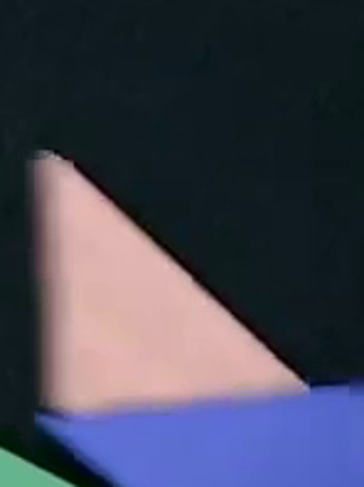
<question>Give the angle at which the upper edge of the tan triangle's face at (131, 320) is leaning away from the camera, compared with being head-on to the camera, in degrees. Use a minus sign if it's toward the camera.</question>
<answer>5</answer>
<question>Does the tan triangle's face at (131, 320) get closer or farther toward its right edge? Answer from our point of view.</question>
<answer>farther</answer>
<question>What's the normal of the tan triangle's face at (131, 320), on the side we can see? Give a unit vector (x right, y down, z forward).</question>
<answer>(0.38, -0.14, -0.91)</answer>
